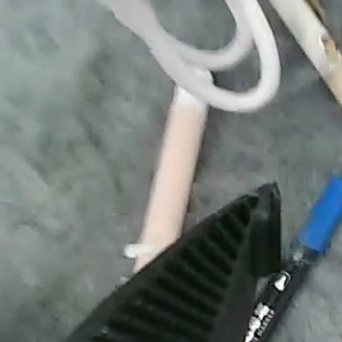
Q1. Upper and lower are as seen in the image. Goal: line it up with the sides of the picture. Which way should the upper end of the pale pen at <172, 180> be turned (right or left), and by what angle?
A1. turn it 15° left

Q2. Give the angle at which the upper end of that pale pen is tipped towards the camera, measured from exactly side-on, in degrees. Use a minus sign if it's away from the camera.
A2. -4

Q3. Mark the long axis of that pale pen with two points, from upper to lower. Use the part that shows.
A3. <195, 92> and <147, 273>

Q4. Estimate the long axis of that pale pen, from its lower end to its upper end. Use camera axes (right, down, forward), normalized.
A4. (0.23, -0.97, 0.07)

